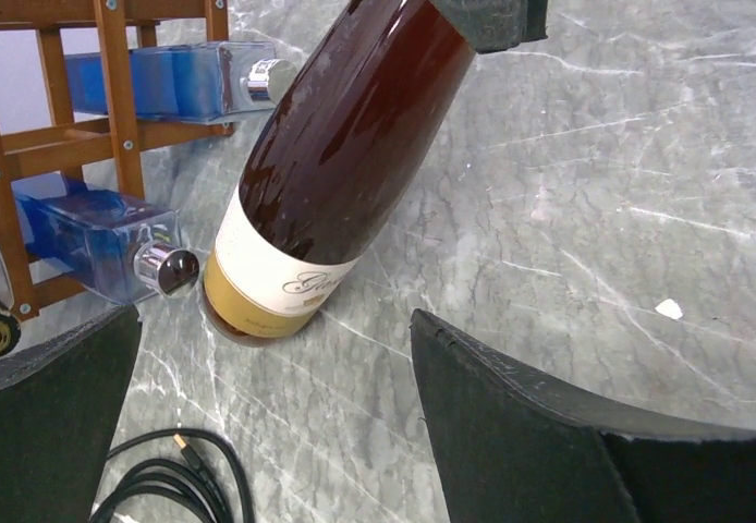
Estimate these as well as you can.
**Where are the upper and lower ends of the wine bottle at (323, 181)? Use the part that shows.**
(431, 2) and (230, 338)

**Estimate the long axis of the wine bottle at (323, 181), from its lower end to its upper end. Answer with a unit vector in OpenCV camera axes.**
x=0.52, y=-0.67, z=-0.53

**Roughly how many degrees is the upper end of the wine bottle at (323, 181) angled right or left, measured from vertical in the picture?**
31° right.

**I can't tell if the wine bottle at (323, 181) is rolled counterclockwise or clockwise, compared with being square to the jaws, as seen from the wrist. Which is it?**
Clockwise.

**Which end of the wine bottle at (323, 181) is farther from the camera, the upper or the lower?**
Lower.

